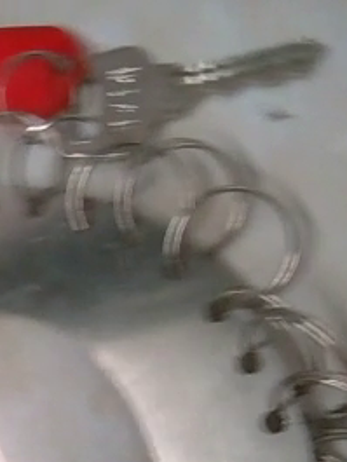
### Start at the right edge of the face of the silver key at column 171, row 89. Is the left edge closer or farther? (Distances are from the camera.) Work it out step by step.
Normal (right, down, forward): x=-0.21, y=-0.36, z=-0.91
Result: Farther.

